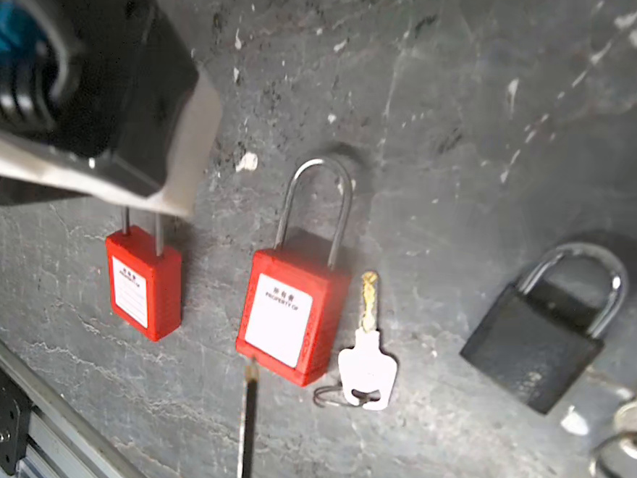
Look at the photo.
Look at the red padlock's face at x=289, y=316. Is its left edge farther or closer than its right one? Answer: Farther.
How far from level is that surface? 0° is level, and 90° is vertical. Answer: 0°.
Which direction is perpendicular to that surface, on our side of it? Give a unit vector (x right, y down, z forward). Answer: [-0.47, 0.04, -0.88]
